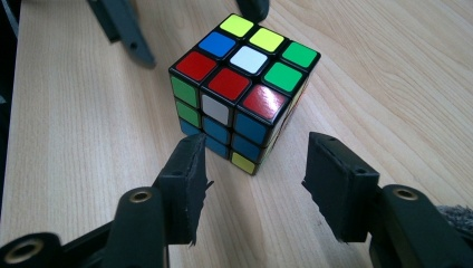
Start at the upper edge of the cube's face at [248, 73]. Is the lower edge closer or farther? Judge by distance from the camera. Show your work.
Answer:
Normal (right, down, forward): (0.06, -0.48, -0.88)
Result: Closer.
